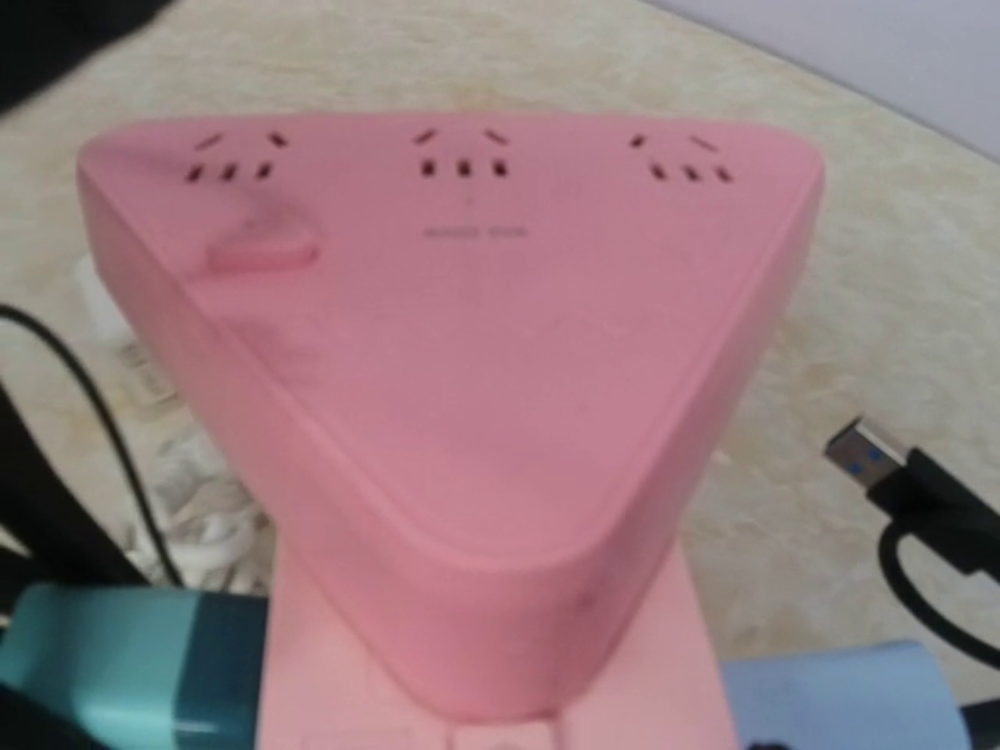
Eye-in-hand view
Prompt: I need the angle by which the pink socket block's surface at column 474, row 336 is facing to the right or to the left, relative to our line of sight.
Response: Right by 3°.

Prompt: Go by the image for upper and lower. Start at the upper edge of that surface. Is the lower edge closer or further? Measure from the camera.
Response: Closer.

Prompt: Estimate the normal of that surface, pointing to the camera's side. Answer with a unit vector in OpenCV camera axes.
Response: x=0.05, y=-0.74, z=-0.67

